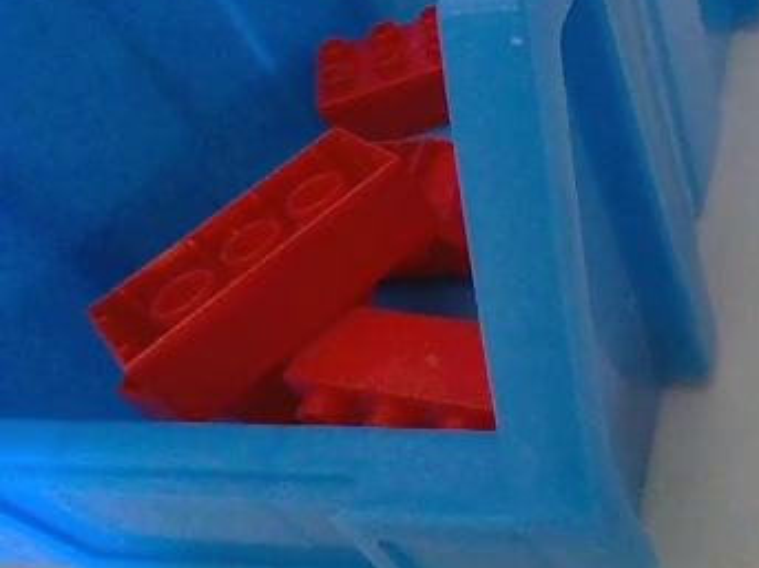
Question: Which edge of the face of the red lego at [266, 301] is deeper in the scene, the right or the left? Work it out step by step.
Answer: Normal (right, down, forward): x=0.40, y=0.20, z=-0.89
Result: right

